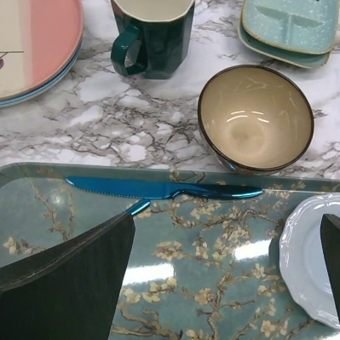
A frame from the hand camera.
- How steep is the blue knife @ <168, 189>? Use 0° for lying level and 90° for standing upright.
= 0 degrees
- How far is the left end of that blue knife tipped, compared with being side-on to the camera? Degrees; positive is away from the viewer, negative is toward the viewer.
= 1
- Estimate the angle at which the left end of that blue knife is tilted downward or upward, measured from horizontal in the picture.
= 2 degrees up
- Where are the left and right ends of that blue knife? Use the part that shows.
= <65, 185> and <261, 193>
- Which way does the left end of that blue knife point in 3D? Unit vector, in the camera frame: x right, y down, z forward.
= (-1.00, -0.05, 0.01)
